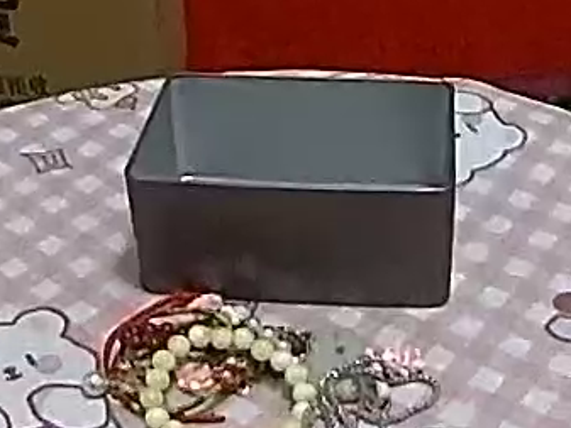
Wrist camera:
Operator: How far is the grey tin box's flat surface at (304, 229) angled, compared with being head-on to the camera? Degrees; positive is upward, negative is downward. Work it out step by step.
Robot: Normal (right, down, forward): [-0.12, 0.61, -0.79]
Result: -38
